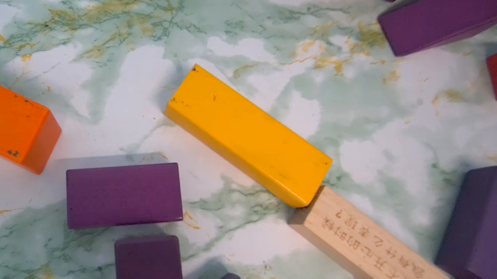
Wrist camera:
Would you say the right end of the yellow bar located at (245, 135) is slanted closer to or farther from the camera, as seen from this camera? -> farther from the camera
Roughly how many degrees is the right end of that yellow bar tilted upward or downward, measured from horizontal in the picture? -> 36 degrees downward
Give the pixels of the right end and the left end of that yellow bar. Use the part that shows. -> (322, 190) and (178, 87)
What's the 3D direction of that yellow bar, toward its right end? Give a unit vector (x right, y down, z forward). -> [0.79, 0.59, 0.19]
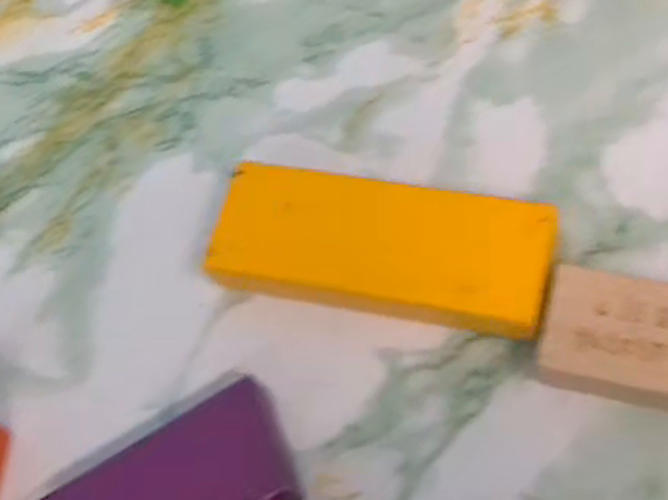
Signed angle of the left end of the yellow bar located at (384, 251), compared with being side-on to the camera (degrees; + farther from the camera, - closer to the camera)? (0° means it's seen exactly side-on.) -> 19
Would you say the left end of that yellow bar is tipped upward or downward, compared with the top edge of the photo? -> upward
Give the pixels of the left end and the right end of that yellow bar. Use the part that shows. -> (213, 222) and (553, 278)
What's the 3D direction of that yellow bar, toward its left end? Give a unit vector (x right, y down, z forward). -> [-0.92, -0.16, 0.36]
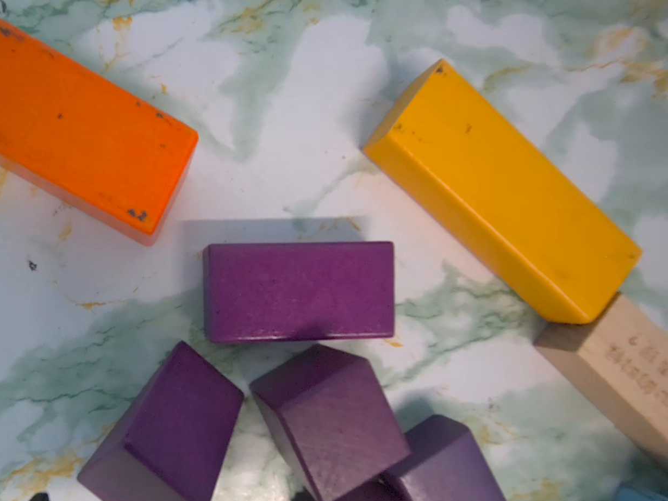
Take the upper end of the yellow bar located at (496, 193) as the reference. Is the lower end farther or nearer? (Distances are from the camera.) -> farther
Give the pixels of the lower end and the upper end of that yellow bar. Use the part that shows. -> (611, 312) and (400, 94)
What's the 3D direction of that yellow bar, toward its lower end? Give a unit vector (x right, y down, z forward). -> [0.68, 0.67, 0.29]
